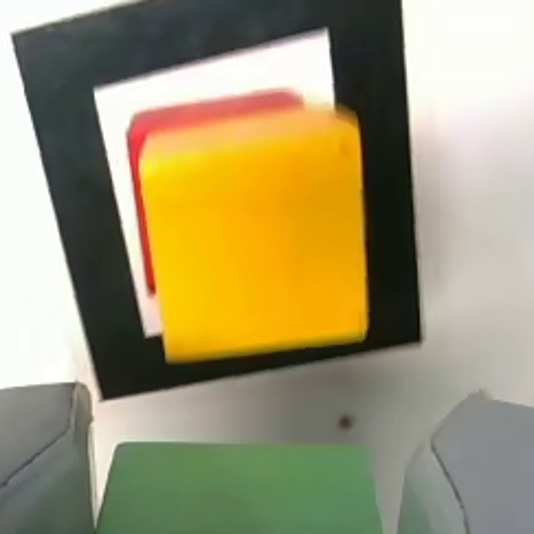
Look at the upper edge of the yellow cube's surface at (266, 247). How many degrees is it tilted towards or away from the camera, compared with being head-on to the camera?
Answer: 15° towards the camera
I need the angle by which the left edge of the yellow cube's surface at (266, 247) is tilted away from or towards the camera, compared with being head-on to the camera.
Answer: 6° towards the camera
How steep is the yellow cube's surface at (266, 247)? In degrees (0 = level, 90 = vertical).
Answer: 1°
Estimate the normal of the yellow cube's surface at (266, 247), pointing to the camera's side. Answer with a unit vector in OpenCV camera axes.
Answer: (0.09, 0.28, -0.96)
